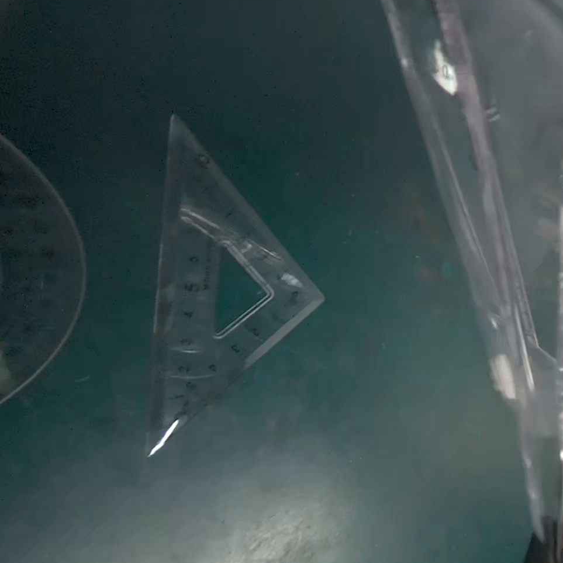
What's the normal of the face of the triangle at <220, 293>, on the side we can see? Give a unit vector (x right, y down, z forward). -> x=0.39, y=-0.05, z=-0.92
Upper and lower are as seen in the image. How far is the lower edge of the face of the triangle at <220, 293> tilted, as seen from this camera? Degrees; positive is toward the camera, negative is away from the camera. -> 2
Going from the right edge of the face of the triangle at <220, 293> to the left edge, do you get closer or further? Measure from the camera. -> Closer
